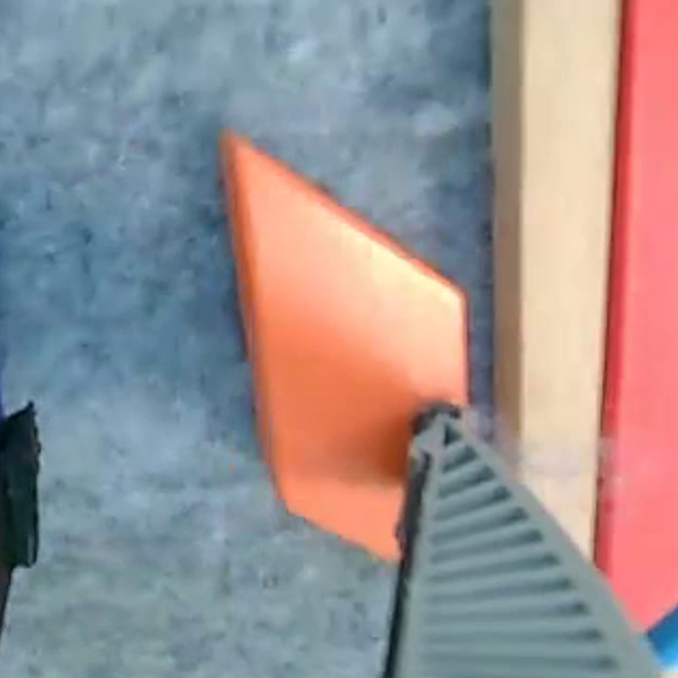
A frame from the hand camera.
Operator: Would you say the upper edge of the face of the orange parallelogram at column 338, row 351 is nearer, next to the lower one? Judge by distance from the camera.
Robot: yes
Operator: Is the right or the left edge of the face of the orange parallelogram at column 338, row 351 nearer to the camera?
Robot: the left edge
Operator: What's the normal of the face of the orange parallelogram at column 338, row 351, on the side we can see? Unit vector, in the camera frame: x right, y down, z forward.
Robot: x=0.18, y=0.47, z=-0.86
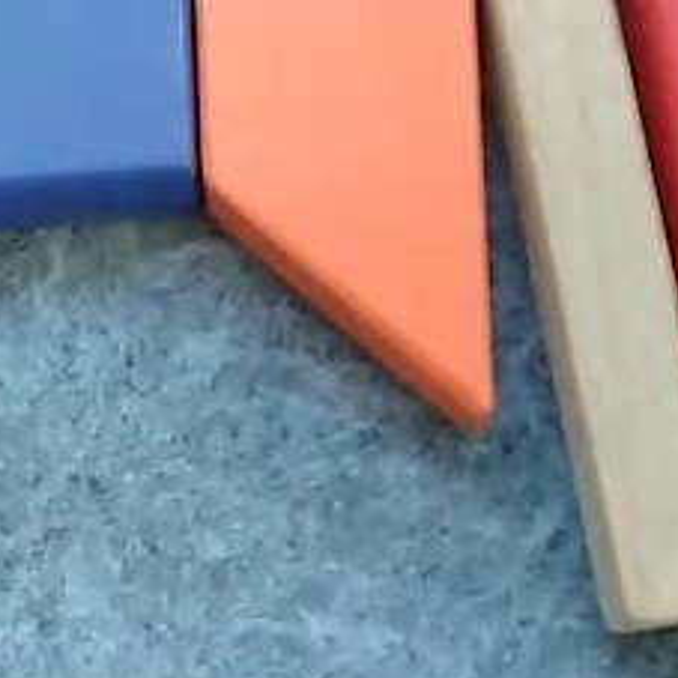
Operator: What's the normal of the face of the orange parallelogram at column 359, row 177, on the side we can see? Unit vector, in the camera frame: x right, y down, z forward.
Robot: x=0.04, y=-0.31, z=-0.95
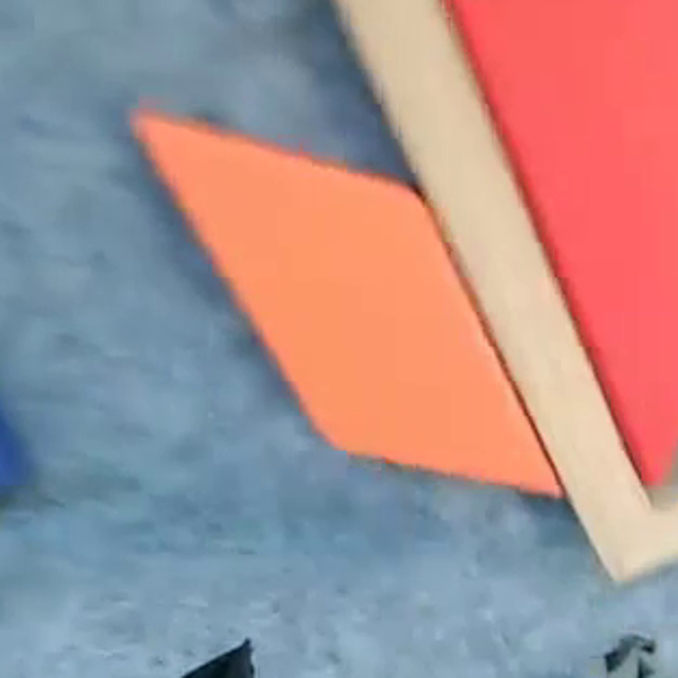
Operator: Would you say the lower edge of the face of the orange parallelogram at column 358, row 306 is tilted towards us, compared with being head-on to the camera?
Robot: no
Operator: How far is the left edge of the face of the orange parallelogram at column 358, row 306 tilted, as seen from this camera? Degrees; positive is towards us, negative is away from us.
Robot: 5
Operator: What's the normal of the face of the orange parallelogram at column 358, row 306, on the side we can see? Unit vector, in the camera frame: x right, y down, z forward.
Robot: x=0.07, y=0.33, z=-0.94
